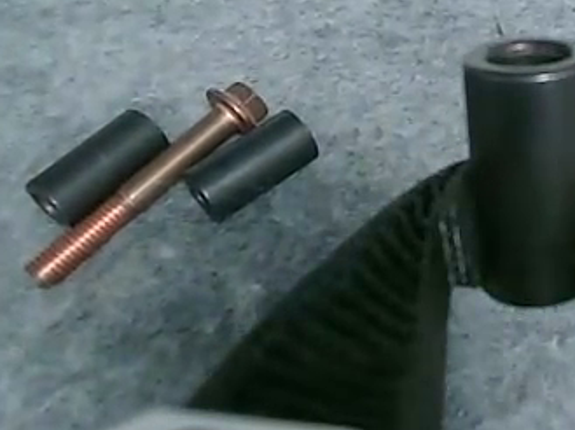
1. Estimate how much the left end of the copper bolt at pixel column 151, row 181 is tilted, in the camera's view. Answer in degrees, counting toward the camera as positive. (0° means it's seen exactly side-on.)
7
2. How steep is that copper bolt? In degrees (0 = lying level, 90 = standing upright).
5 degrees
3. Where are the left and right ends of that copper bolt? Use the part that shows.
column 35, row 282 and column 255, row 92
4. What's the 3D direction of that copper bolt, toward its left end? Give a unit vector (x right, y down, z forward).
x=-0.68, y=0.71, z=-0.20
